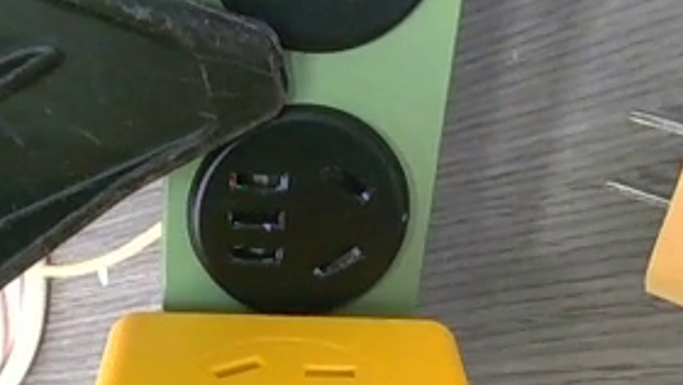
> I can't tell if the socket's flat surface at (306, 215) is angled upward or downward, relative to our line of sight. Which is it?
Down.
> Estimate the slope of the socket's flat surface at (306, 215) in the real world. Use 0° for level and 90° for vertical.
41°.
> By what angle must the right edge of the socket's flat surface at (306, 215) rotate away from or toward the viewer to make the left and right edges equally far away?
Turn it toward the viewer by 2°.
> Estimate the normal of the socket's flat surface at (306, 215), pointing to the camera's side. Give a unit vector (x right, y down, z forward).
(0.07, 0.32, -0.94)
